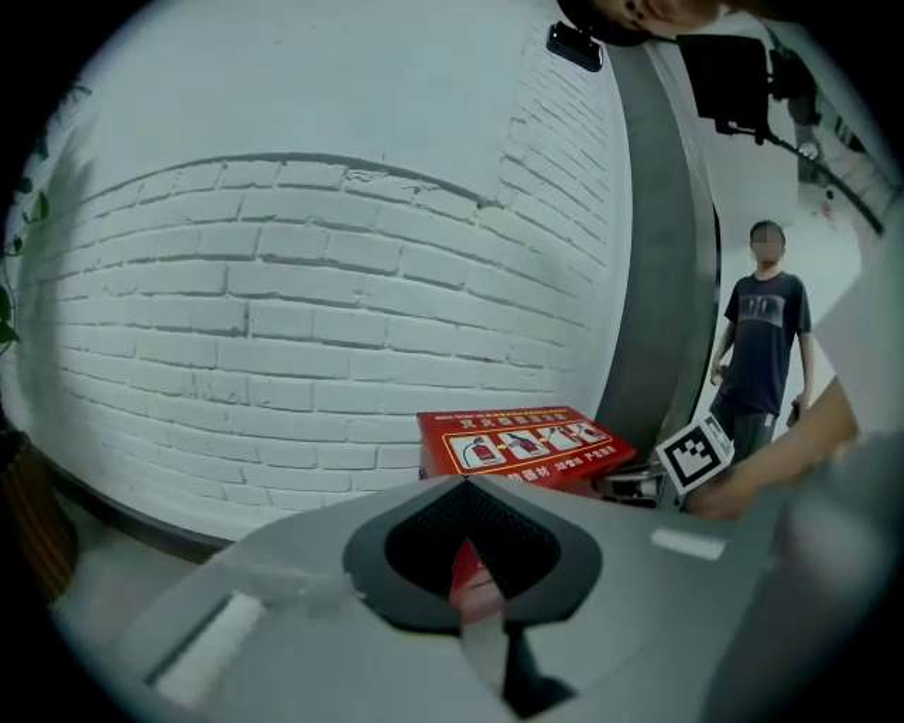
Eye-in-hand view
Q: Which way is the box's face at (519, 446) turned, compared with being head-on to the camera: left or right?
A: Right
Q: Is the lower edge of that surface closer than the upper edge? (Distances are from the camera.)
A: Yes
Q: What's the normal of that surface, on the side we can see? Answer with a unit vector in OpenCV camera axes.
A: (0.16, -0.95, -0.28)
